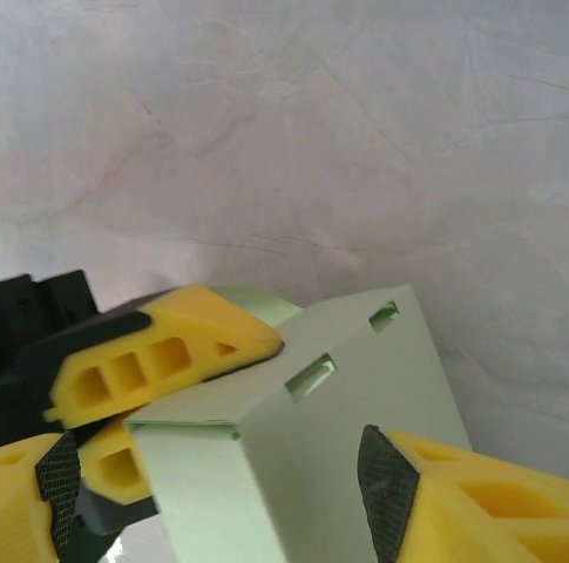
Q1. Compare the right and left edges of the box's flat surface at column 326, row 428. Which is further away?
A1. right

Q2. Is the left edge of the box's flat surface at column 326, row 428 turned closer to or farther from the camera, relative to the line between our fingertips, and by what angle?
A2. 43 degrees closer

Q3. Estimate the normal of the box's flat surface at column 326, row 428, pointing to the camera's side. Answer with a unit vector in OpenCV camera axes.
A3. (0.77, -0.23, -0.59)

